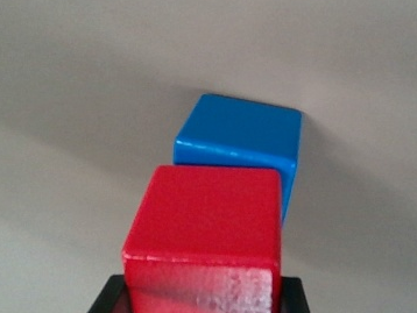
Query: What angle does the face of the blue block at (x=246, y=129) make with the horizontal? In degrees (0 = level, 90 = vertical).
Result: 89 degrees
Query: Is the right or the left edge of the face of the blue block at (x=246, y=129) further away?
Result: the right edge
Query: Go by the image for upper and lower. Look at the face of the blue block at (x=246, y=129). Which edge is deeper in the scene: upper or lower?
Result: the upper edge
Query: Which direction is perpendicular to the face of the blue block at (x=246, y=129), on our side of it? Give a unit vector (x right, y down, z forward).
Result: x=0.09, y=-0.84, z=-0.53
